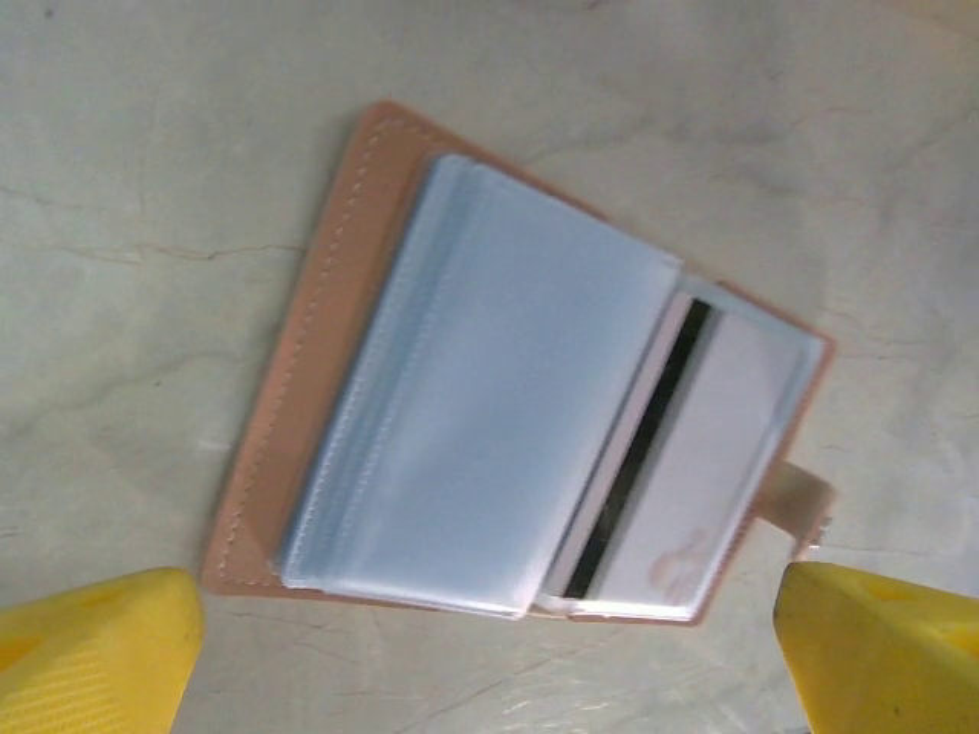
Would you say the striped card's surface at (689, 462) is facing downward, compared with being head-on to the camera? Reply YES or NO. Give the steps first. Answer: Normal (right, down, forward): (0.43, 0.30, -0.85)
Result: YES
